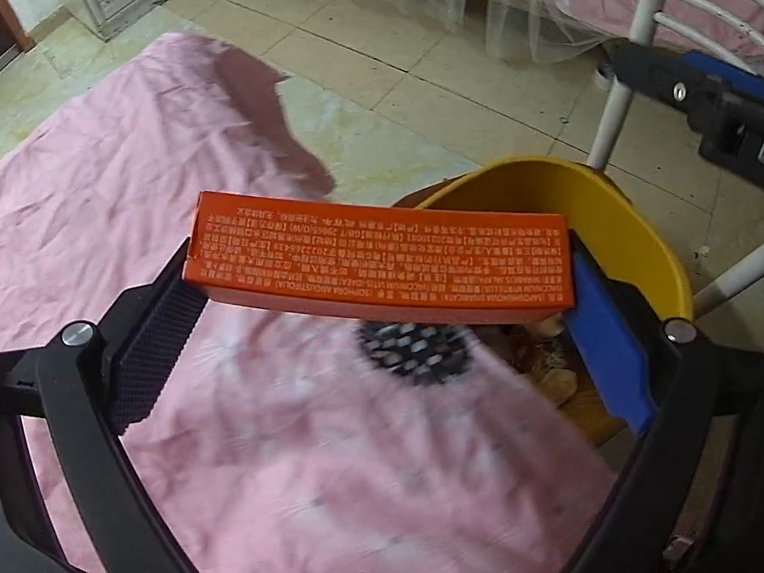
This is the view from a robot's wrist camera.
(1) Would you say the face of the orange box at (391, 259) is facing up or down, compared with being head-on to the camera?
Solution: up
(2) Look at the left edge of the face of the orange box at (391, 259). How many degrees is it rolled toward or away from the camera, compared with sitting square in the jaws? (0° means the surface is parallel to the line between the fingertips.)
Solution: toward the camera by 1 degree
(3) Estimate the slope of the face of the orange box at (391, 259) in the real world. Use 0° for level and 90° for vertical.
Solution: 13 degrees
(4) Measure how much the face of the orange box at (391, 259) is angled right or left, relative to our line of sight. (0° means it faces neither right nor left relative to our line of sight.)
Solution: right by 3 degrees
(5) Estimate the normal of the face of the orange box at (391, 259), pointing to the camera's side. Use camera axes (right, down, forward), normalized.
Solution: [0.04, -0.18, -0.98]
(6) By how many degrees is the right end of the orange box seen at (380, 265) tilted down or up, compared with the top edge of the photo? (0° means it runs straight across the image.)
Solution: down by 4 degrees
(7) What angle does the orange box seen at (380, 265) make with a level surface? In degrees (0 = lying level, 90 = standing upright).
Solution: 10 degrees
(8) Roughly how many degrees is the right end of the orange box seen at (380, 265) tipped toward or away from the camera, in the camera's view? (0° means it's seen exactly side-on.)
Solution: away from the camera by 1 degree
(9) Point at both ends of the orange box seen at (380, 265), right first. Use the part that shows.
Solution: (575, 270) and (186, 241)
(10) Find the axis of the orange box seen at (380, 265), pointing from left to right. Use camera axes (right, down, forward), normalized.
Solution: [1.00, 0.07, 0.02]
